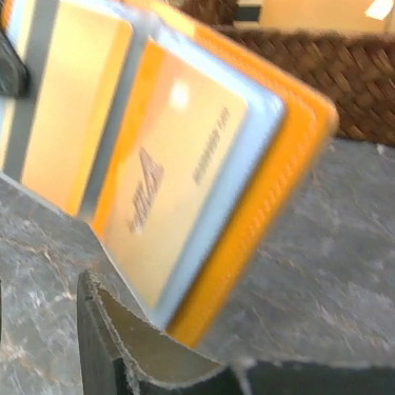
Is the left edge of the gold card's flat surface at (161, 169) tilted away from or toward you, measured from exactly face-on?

Away from me.

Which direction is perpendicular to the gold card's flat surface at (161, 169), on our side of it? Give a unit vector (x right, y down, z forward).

[-0.76, 0.02, -0.65]

